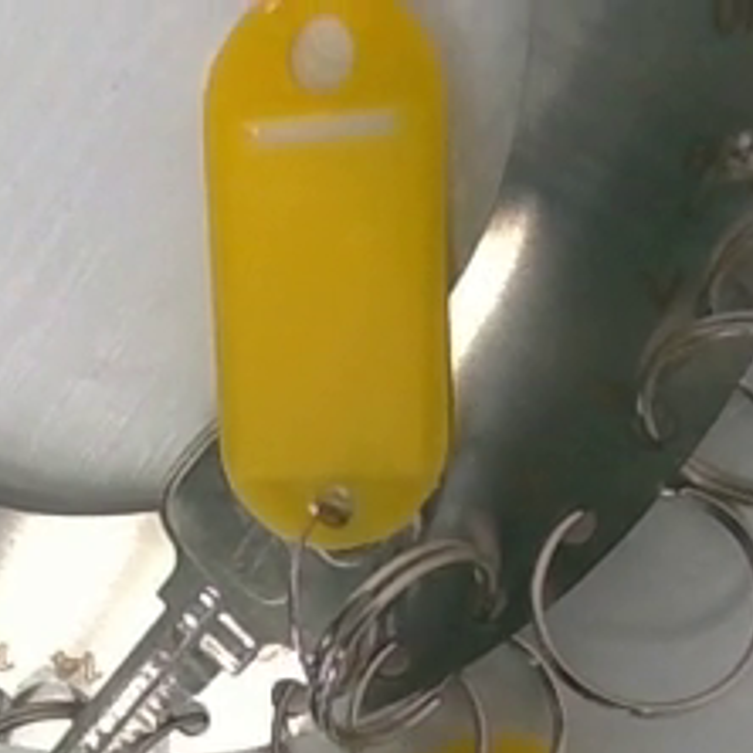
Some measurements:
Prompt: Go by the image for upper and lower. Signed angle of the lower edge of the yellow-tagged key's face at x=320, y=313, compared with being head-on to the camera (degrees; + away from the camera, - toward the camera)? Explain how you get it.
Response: Normal (right, down, forward): x=-0.16, y=0.08, z=-0.98
Result: 2

